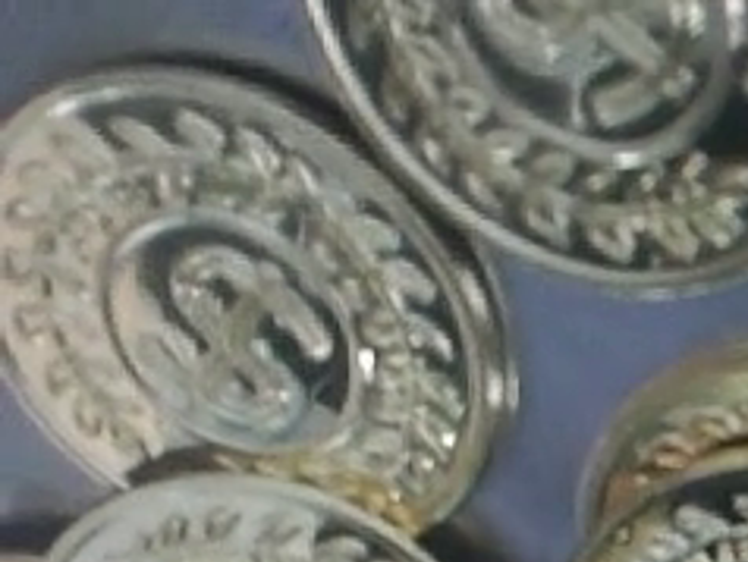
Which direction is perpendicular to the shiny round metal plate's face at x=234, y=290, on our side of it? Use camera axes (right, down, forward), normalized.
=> x=-0.33, y=0.36, z=-0.87
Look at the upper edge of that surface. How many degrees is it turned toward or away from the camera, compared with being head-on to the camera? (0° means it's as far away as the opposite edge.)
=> 24° toward.
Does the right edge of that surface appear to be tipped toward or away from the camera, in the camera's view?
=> Toward.
